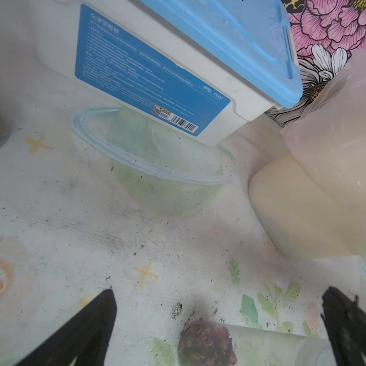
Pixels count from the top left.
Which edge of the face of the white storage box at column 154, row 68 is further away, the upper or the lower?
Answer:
The lower edge
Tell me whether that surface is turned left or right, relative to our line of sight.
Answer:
Left
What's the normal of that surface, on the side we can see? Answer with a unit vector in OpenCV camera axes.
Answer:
x=-0.15, y=0.92, z=-0.38
